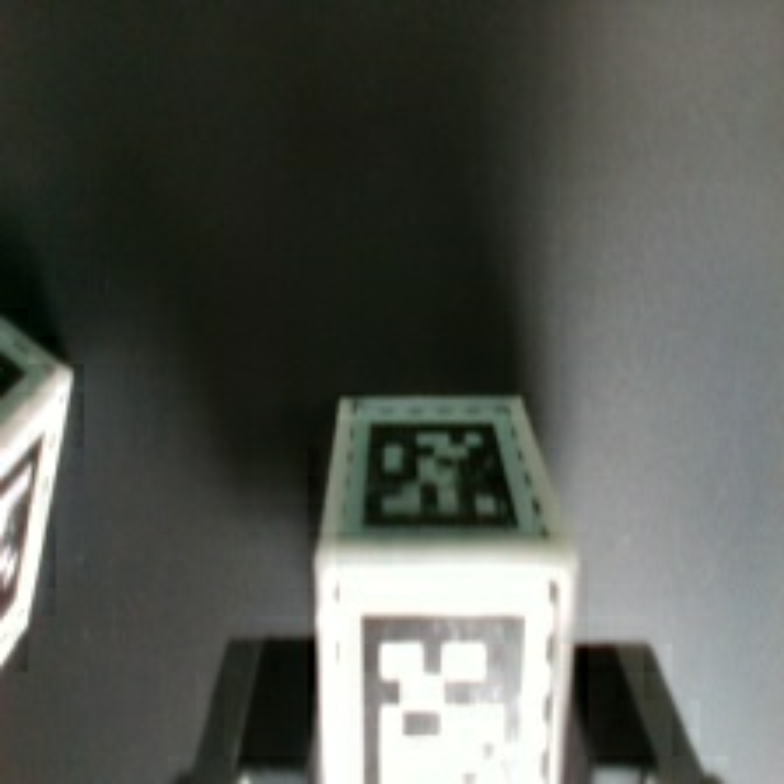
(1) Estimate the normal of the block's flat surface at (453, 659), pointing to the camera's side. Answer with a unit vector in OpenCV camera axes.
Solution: x=0.00, y=0.32, z=-0.95
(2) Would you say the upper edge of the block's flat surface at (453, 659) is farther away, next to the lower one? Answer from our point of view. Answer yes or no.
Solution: no
